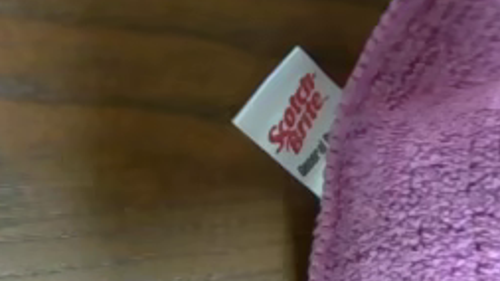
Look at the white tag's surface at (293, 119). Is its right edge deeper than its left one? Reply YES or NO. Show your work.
Normal (right, down, forward): (0.15, 0.04, -0.99)
Result: YES
